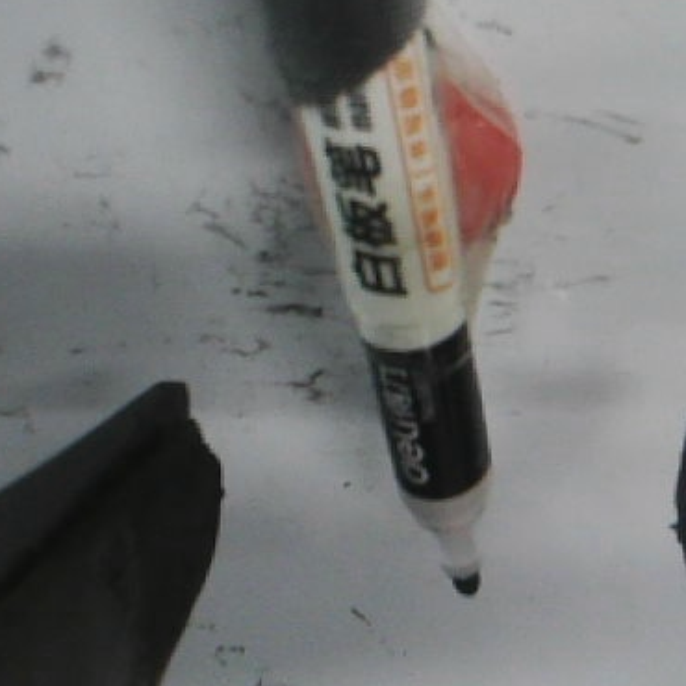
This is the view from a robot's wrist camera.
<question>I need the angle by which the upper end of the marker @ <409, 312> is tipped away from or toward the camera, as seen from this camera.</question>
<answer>40° toward</answer>
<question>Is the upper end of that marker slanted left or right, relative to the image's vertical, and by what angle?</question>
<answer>11° left</answer>
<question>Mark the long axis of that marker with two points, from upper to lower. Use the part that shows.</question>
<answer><355, 41> and <465, 595></answer>
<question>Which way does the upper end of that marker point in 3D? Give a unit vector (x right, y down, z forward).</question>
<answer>[-0.20, -0.77, -0.61]</answer>
